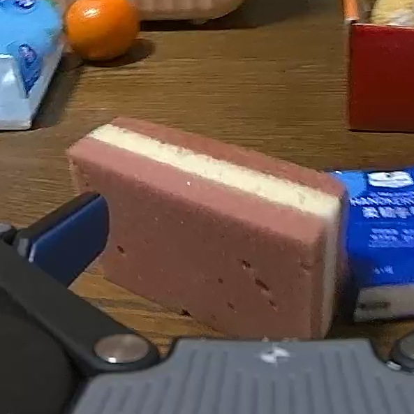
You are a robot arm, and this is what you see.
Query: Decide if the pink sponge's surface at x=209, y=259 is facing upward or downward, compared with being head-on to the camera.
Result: down
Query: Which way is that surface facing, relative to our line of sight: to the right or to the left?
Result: left
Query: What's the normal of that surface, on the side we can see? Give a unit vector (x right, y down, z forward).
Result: [-0.54, 0.58, -0.61]
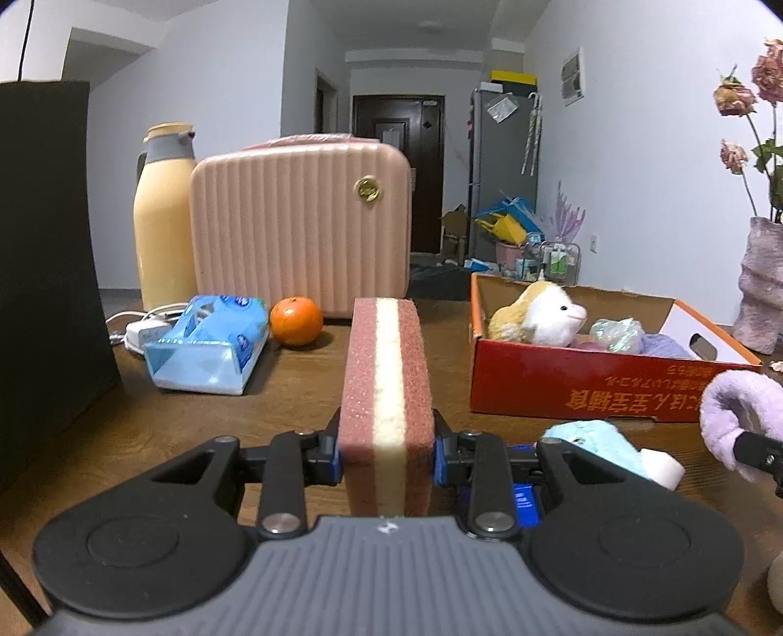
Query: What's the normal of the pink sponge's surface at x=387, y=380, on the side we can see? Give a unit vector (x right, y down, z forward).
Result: [0.01, -0.85, -0.53]
